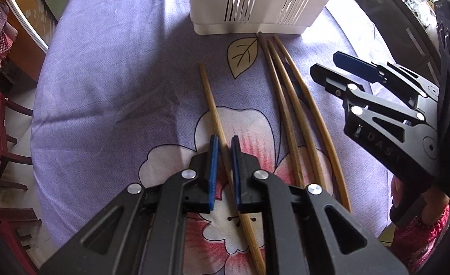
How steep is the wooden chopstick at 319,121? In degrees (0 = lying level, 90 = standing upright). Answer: 0°
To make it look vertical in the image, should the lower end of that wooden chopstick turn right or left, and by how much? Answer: turn it 23° left
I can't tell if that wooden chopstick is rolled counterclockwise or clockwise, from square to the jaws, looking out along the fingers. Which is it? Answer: counterclockwise
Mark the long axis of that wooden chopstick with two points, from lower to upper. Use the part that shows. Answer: 348,212 and 274,35
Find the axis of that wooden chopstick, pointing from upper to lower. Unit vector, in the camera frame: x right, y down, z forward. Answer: [0.34, 0.94, -0.11]
